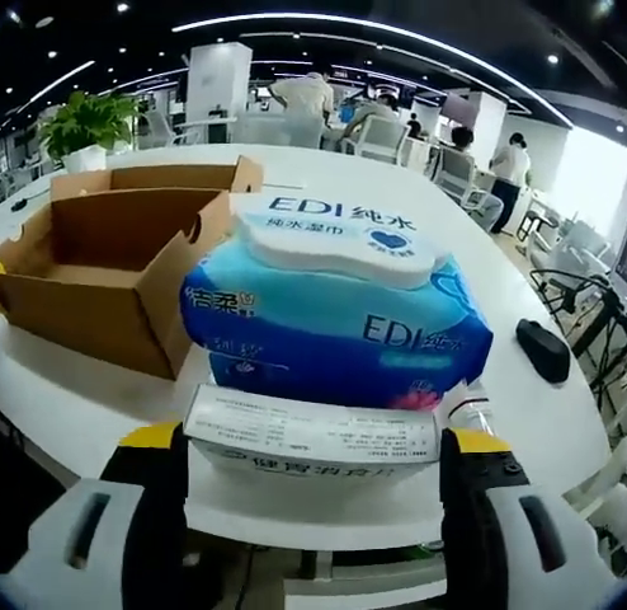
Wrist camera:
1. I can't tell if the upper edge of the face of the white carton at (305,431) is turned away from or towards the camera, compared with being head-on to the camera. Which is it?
away
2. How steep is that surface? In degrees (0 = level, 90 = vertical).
1 degree
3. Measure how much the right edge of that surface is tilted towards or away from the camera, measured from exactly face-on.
6 degrees away
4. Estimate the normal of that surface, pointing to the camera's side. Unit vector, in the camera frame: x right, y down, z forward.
x=0.12, y=-0.72, z=-0.68
